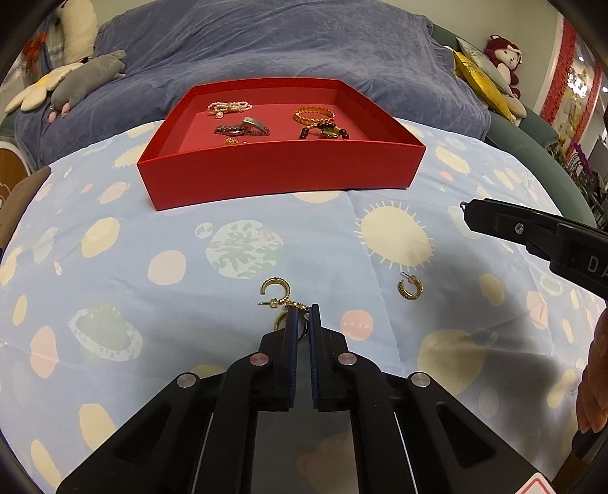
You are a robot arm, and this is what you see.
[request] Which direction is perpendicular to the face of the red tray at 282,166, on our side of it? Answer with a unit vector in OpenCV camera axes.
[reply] x=0.21, y=0.80, z=-0.57
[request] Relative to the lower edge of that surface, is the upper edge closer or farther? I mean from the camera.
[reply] Closer
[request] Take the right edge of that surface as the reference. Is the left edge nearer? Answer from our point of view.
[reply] Yes
